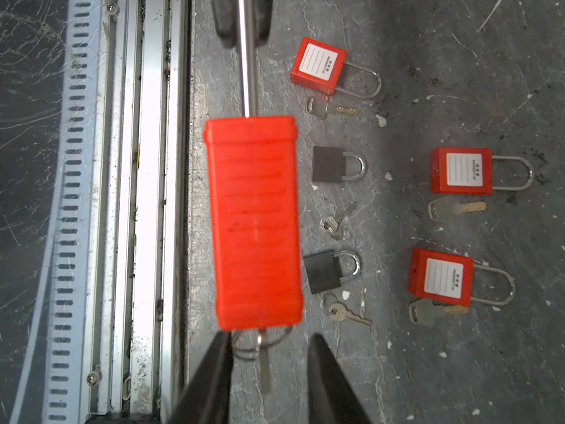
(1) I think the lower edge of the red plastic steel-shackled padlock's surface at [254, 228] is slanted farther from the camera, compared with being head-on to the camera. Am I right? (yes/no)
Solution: Yes.
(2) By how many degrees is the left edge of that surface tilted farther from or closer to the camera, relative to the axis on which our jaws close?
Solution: 3 degrees closer to the camera.
